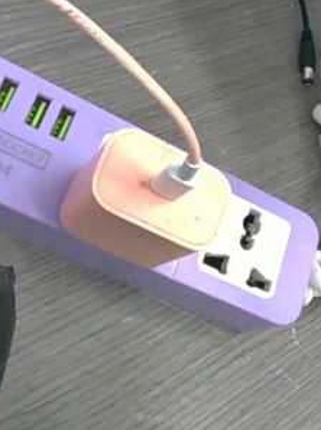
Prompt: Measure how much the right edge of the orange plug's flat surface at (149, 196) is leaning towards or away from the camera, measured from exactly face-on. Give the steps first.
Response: Normal (right, down, forward): (0.32, -0.20, -0.93)
Result: 18 deg away

